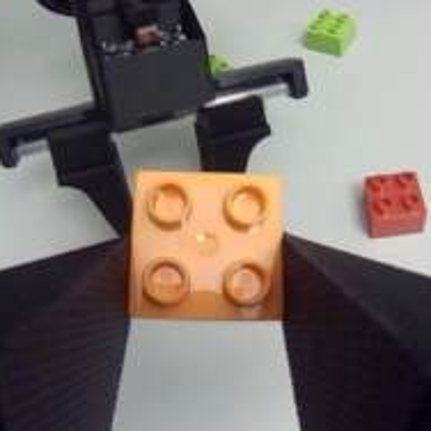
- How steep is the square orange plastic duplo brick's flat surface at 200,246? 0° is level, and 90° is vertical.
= 30 degrees
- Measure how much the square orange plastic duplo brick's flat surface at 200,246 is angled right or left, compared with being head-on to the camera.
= 0 degrees
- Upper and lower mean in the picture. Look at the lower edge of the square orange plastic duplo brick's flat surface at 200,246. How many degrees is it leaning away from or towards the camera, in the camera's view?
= 6 degrees towards
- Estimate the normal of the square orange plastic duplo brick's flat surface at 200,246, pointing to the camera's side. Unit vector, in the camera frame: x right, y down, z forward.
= [0.03, -0.16, -0.99]
